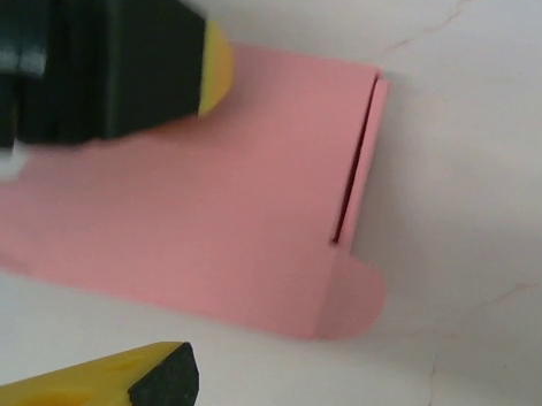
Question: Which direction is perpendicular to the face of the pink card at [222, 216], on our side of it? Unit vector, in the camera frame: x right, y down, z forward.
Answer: [-0.12, -0.44, -0.89]

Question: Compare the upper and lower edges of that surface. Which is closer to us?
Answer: The lower edge

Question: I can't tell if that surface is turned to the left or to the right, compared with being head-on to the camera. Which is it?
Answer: Left

